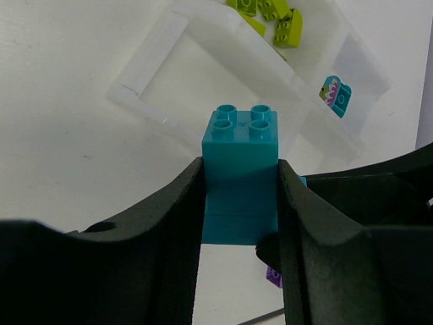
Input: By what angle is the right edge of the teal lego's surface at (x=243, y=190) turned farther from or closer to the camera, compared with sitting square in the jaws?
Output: 1° closer
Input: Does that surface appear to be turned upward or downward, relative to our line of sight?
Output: down
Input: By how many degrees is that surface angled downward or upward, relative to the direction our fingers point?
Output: 24° up
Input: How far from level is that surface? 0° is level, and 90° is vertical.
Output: 43°
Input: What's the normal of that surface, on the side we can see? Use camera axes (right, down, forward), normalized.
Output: (-0.13, 0.54, -0.83)
